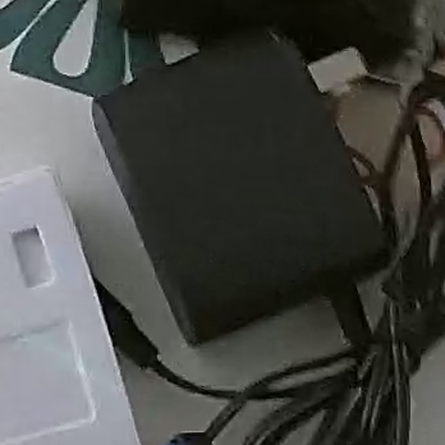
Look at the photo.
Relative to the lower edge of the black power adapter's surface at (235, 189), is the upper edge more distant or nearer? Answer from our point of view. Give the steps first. Normal (right, down, forward): x=0.08, y=-0.13, z=-0.99
Result: more distant
